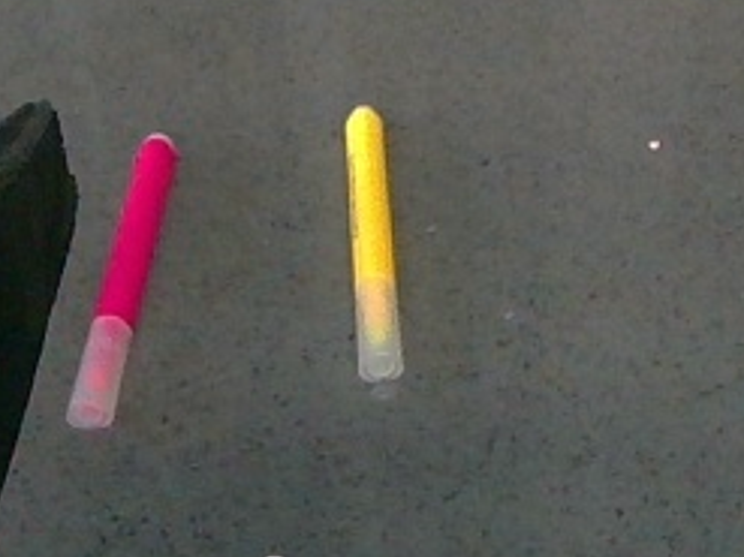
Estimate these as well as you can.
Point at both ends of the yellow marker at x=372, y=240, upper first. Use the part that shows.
x=364, y=106 and x=381, y=381
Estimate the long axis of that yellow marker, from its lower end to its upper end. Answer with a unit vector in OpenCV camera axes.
(-0.06, -0.78, 0.63)
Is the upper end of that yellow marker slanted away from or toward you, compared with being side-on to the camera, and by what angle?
41° away
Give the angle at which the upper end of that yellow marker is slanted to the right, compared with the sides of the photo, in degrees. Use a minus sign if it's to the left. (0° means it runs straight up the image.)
-4
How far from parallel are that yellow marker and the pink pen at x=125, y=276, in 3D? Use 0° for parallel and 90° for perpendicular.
5°
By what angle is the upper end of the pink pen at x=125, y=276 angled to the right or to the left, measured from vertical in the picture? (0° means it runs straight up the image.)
15° right
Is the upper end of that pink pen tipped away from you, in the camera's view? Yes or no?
Yes
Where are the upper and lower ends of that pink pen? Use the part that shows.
x=163, y=134 and x=85, y=429
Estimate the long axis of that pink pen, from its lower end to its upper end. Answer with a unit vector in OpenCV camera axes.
(0.03, -0.77, 0.64)
